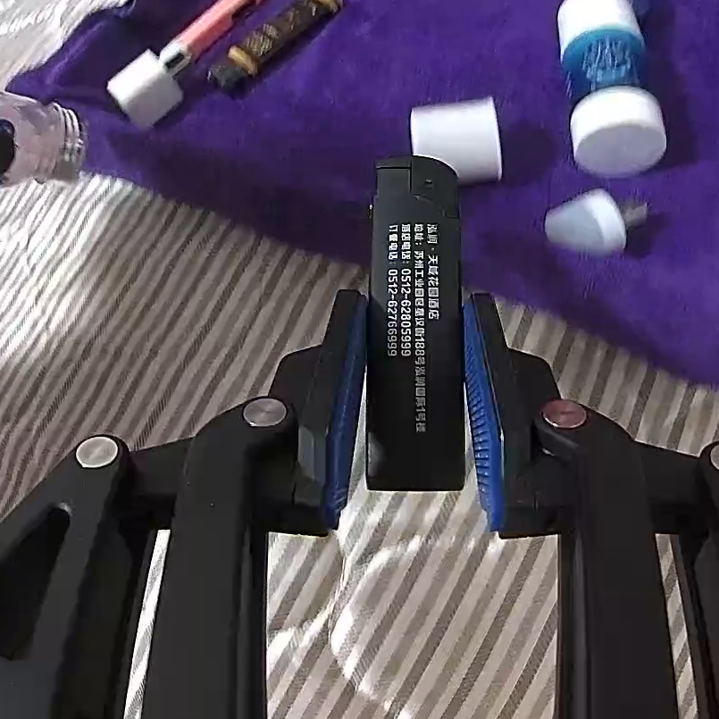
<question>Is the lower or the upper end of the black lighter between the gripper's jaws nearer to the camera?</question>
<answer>The lower end</answer>
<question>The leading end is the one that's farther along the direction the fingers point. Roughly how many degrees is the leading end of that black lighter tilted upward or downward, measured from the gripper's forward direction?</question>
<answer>Upward by 48 degrees</answer>
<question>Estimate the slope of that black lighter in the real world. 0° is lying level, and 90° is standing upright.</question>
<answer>7 degrees</answer>
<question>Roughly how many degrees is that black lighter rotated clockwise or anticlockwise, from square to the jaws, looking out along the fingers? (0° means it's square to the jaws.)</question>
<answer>Clockwise by 2 degrees</answer>
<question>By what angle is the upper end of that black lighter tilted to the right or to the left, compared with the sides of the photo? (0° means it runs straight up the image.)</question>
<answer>To the right by 2 degrees</answer>
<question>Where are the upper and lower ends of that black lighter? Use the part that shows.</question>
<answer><420, 156> and <409, 490></answer>
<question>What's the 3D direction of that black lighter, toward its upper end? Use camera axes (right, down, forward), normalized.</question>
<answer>[0.06, -0.99, 0.11]</answer>
